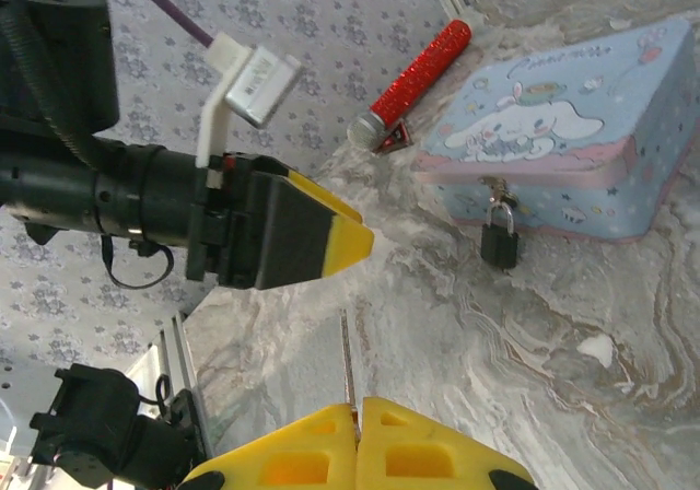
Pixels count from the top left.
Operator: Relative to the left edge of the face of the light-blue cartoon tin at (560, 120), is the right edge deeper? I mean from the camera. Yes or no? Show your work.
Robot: Normal (right, down, forward): [-0.63, -0.57, -0.52]
Result: no
